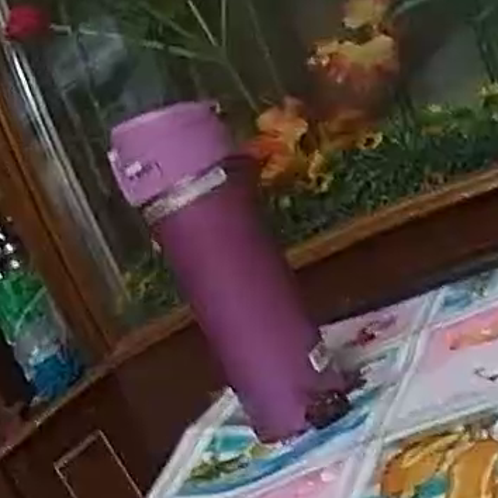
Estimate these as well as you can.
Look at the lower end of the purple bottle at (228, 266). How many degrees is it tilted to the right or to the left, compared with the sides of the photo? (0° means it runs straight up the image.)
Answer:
25 degrees to the right
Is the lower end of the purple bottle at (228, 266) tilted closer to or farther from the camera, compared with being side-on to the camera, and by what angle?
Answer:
7 degrees farther from the camera
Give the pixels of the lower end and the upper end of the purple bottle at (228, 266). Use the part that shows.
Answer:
(311, 431) and (155, 102)
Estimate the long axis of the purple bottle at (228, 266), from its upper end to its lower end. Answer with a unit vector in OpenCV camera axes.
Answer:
x=0.45, y=0.89, z=0.10
